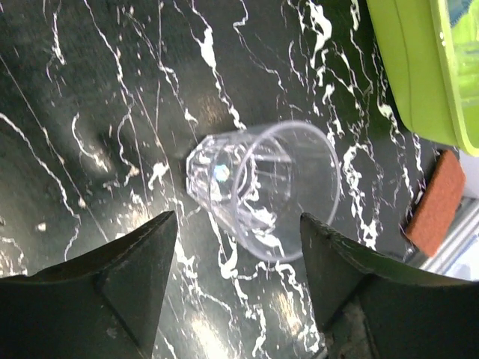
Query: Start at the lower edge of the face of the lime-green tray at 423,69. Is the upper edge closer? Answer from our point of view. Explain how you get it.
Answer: Normal (right, down, forward): [-0.82, 0.57, -0.07]
Result: yes
